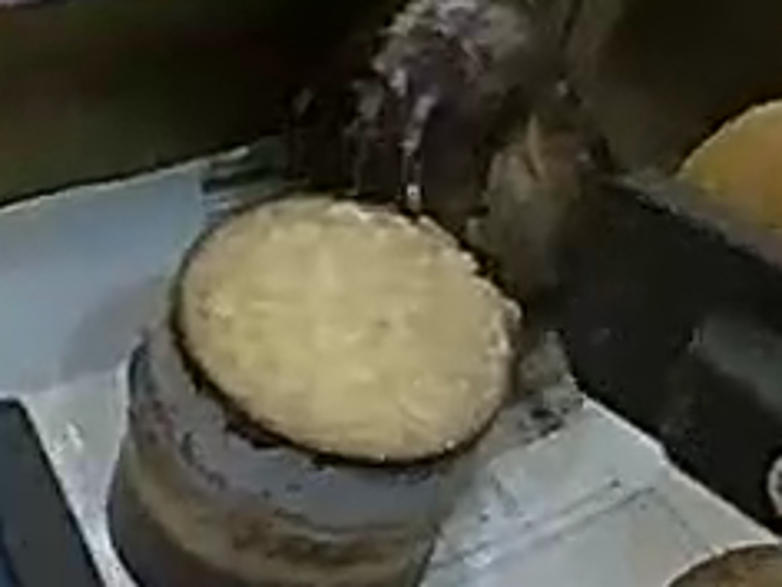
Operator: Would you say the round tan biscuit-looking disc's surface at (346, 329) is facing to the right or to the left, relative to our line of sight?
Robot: Right
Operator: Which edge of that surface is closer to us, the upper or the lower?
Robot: Lower
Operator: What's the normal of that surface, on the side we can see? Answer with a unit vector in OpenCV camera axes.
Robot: [0.27, -0.66, -0.70]
